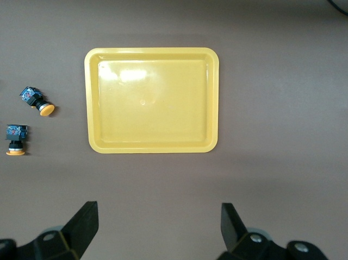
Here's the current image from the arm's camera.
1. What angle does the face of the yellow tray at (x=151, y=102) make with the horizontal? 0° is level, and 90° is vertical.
0°
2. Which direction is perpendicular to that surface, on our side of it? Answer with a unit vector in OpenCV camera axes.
(0.01, 0.13, -0.99)
